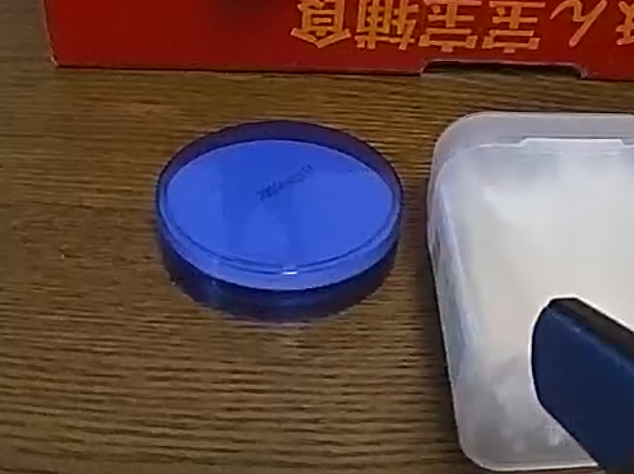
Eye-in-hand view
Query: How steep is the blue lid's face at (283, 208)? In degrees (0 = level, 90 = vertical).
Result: 3 degrees
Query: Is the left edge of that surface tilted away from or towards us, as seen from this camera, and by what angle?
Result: away from us by 1 degree
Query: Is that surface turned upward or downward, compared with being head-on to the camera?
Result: upward
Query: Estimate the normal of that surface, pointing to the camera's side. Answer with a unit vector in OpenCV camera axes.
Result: [0.01, -0.71, -0.70]
